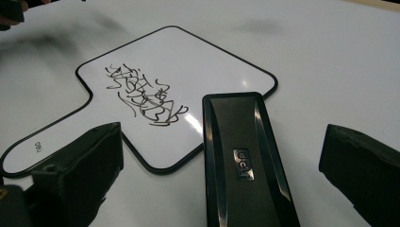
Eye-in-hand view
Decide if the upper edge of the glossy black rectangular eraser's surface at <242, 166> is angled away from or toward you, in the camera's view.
away from me

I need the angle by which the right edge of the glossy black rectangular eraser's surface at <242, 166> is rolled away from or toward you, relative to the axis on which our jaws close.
toward me by 5 deg

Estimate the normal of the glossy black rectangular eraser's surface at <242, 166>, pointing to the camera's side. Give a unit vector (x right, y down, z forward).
(-0.08, -0.64, -0.76)

